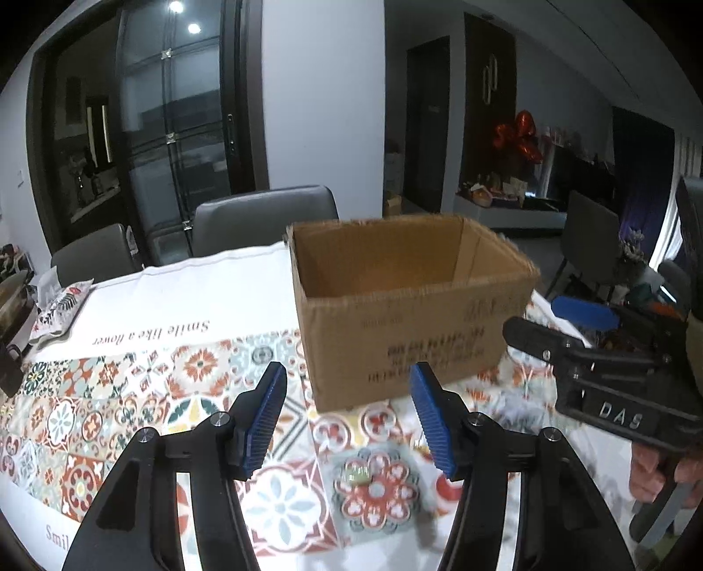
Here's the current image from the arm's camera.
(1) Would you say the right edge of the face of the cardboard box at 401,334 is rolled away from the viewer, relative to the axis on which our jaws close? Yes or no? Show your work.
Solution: Normal (right, down, forward): (0.22, 0.56, -0.80)
Line between the fingertips: (1.00, 0.01, 0.02)
Result: yes
